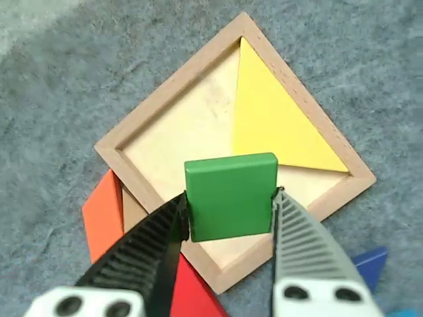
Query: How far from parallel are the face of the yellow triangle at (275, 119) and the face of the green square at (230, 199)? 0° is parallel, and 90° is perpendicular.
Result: 20°
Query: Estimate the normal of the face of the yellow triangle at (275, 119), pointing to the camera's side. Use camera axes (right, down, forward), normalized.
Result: x=-0.11, y=0.13, z=-0.99
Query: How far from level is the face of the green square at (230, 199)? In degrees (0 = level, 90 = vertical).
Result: 20°
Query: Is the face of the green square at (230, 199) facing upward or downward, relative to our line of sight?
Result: down
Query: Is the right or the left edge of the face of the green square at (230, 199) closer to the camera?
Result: left
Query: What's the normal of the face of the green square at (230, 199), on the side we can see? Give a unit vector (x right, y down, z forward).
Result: x=0.10, y=0.40, z=-0.91
